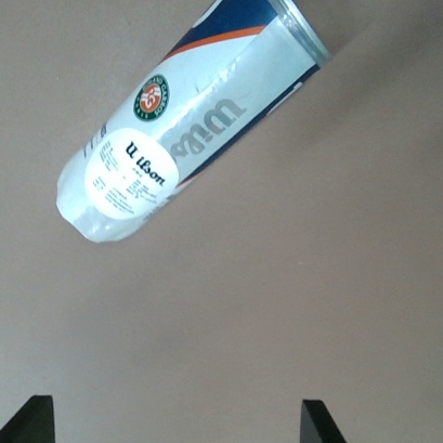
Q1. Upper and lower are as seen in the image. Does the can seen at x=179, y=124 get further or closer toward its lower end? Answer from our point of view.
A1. Further.

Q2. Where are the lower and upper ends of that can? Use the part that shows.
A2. x=78, y=231 and x=295, y=4

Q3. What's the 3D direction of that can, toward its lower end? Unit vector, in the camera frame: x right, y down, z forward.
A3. x=-0.71, y=0.58, z=0.39

